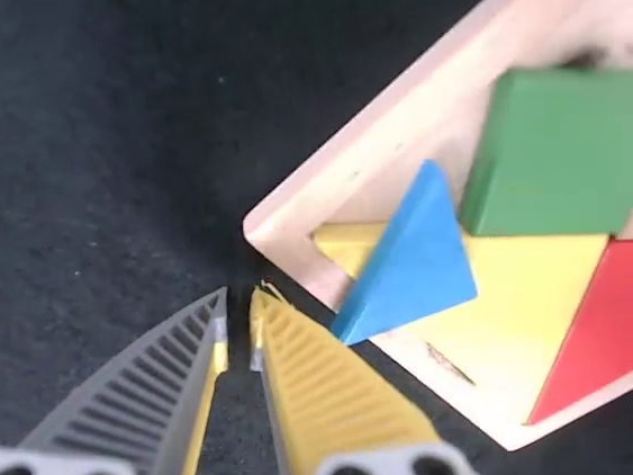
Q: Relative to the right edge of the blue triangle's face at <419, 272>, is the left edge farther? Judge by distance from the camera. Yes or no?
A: No
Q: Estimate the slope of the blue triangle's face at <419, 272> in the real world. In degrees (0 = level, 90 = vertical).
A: 7°
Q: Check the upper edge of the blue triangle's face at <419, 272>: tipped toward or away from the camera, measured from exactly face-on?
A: Toward
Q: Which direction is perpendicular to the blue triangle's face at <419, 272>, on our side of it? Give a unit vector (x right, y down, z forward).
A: [0.22, 0.46, -0.86]
